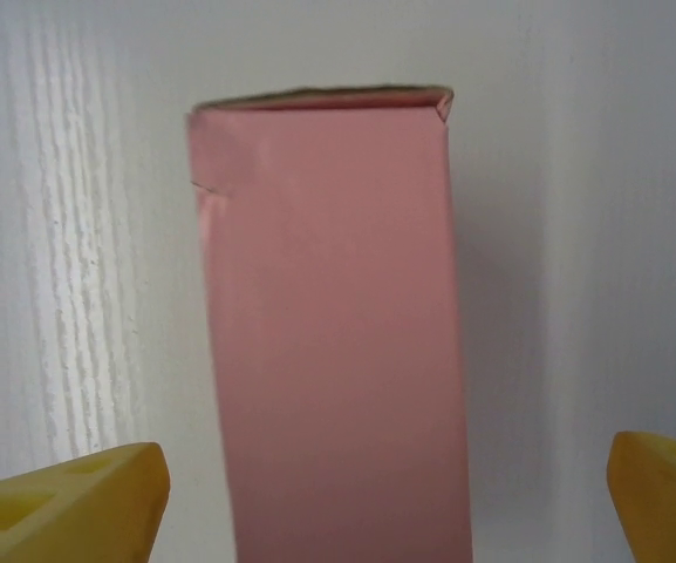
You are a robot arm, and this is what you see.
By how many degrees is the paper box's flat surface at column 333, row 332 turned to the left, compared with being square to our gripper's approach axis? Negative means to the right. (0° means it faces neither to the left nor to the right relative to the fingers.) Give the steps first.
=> Normal (right, down, forward): x=-0.03, y=0.11, z=-0.99
Fingers: x=0.08, y=-0.44, z=0.89
Result: -4
